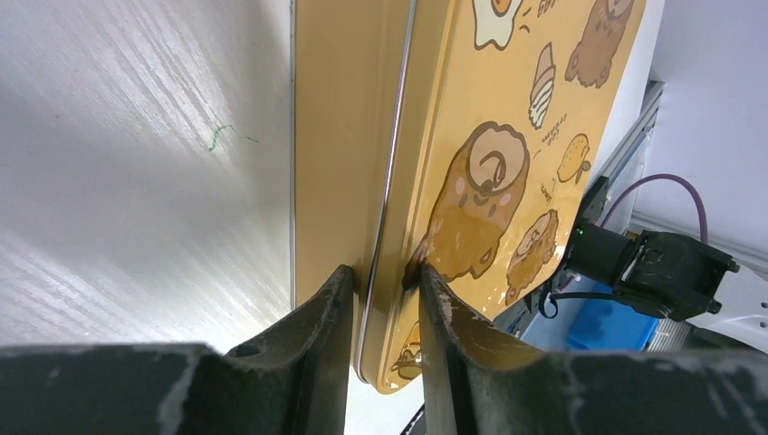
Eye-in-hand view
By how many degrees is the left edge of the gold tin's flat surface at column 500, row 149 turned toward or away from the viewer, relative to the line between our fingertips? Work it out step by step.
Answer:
Normal (right, down, forward): [0.71, 0.37, -0.60]
Line between the fingertips: [1.00, -0.01, -0.01]
Result: toward the viewer by 46 degrees
